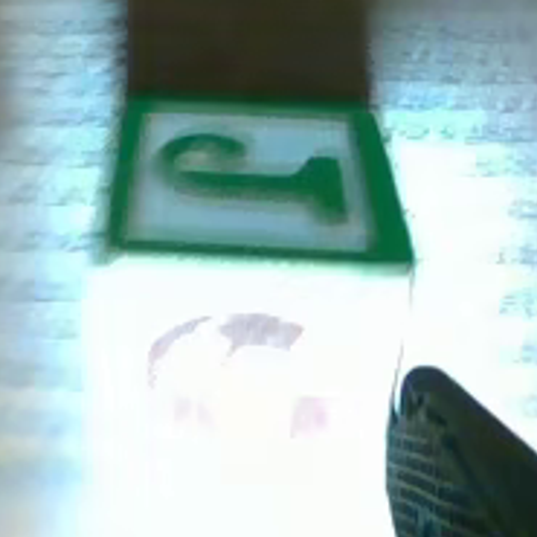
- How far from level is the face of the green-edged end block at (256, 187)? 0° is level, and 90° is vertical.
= 89 degrees
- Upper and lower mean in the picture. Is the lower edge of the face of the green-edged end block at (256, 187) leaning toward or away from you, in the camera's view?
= toward
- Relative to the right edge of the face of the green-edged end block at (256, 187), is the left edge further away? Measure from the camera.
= nope
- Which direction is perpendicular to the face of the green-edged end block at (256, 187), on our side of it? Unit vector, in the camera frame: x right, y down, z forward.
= [0.09, -0.77, -0.63]
